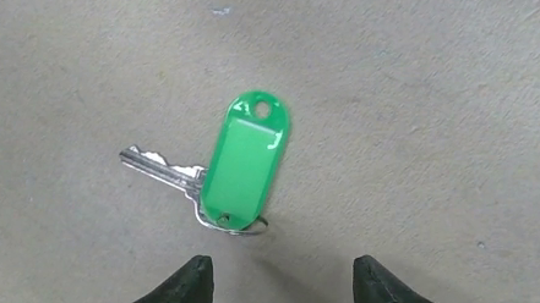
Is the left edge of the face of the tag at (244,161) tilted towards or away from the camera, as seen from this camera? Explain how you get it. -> Normal (right, down, forward): (-0.18, -0.03, -0.98)
Result: Away from the camera.
